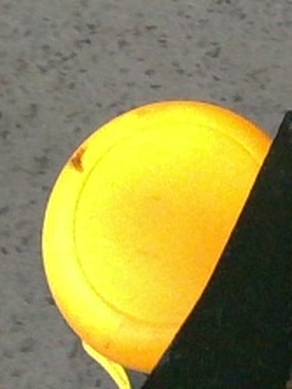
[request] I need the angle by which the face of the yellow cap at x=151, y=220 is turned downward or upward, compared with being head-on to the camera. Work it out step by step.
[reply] Normal (right, down, forward): [-0.13, -0.27, -0.95]
Result: Upward by 14°
